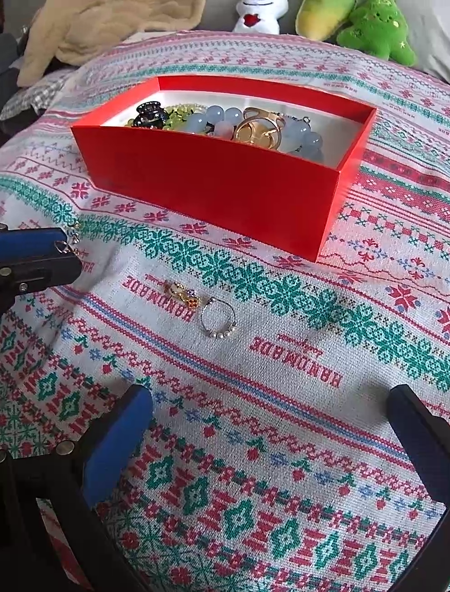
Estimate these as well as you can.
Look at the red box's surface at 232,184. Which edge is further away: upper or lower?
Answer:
Lower
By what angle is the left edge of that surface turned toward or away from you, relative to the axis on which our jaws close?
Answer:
Away by 25 degrees
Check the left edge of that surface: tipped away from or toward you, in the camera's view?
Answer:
Away
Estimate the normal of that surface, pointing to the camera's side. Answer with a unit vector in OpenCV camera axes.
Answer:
x=-0.50, y=0.77, z=-0.41
